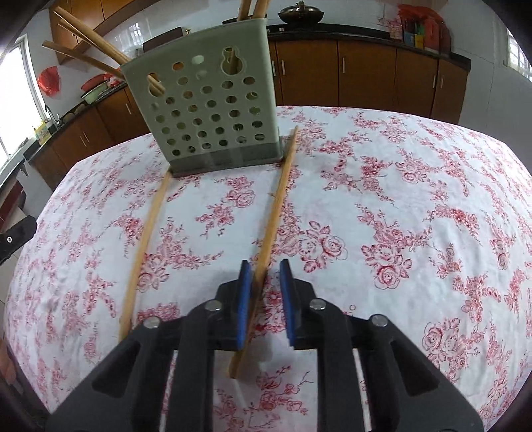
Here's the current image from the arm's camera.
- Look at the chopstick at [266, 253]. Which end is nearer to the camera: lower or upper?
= the lower end
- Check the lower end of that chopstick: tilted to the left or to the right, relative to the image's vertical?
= to the left
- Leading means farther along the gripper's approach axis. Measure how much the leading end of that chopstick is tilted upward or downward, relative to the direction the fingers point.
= 38 degrees upward
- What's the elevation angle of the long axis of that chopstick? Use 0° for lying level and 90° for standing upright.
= 1 degree
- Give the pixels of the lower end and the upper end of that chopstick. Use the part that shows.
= [234, 379] and [295, 125]
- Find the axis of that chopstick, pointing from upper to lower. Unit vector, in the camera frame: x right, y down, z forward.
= [-0.21, 0.78, -0.59]
